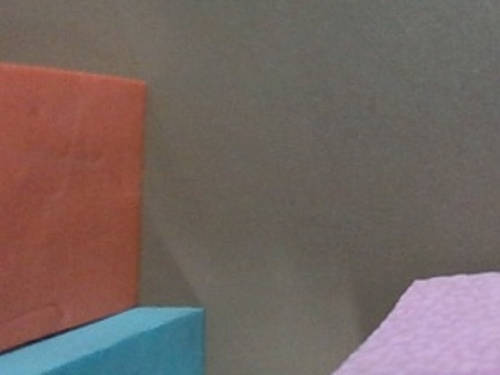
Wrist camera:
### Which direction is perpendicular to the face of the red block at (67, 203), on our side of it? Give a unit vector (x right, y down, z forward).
[0.90, -0.02, -0.44]

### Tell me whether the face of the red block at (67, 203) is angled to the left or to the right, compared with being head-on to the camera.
To the right

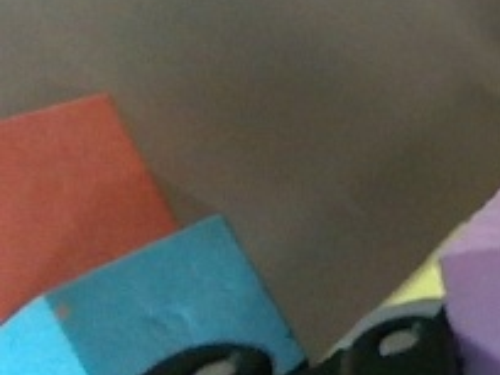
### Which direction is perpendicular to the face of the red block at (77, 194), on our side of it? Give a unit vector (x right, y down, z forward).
[0.54, -0.47, -0.70]

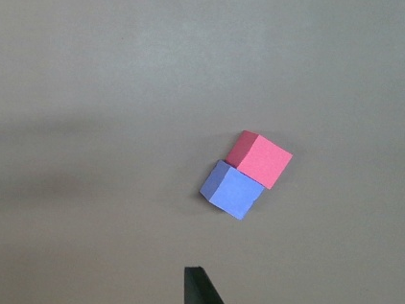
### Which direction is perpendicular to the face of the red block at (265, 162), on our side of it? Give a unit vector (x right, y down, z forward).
[0.23, 0.15, -0.96]

